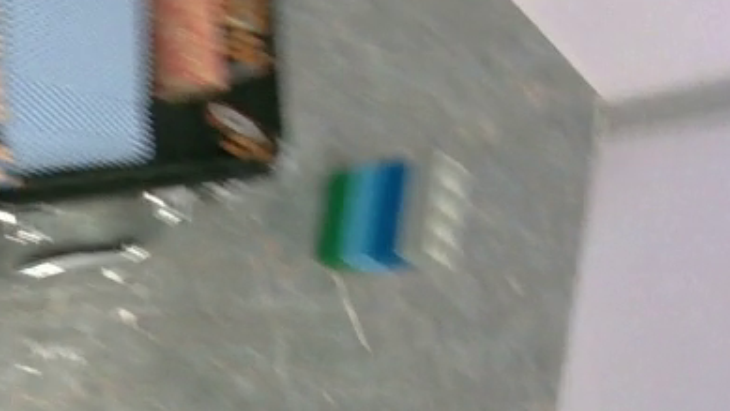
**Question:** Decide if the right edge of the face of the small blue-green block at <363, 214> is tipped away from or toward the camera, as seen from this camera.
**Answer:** Toward.

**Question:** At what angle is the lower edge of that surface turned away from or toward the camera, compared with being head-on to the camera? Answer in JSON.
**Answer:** {"direction": "toward", "degrees": 20}

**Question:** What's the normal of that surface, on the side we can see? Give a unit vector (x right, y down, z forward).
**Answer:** [-0.49, -0.31, -0.82]

